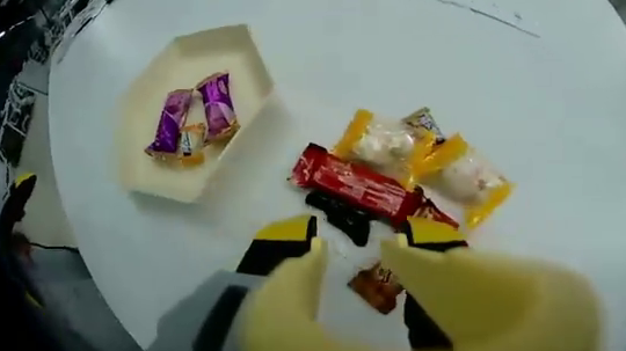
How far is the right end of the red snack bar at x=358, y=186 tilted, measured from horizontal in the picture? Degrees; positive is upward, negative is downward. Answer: -23
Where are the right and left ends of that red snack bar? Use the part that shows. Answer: x=420, y=210 and x=297, y=159
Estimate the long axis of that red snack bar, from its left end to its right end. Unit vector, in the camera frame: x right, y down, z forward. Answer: x=0.87, y=0.41, z=-0.28
